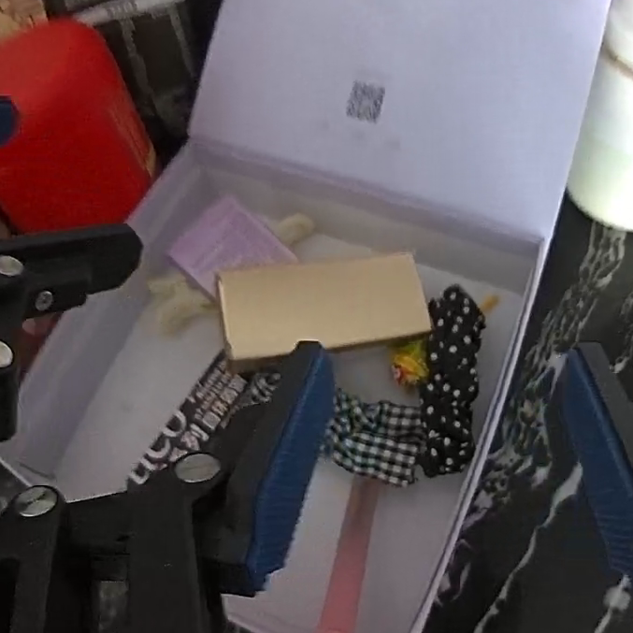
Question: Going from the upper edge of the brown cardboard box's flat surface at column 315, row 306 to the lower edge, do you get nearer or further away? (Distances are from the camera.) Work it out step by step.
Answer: Normal (right, down, forward): [0.16, -0.25, -0.95]
Result: Nearer.

